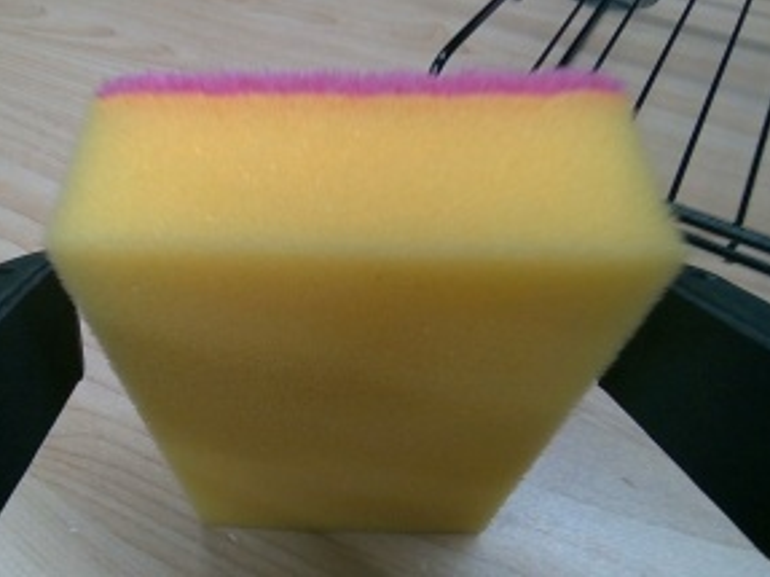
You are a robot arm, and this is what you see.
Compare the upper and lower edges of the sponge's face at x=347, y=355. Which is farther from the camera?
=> lower
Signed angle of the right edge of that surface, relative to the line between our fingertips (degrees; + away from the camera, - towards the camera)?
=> -3
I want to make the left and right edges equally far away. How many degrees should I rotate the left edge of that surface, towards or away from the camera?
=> 0 deg
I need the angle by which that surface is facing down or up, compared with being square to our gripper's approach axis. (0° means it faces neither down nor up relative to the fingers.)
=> down by 32 deg
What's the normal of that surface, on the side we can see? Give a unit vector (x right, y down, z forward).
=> (0.04, 0.80, -0.60)
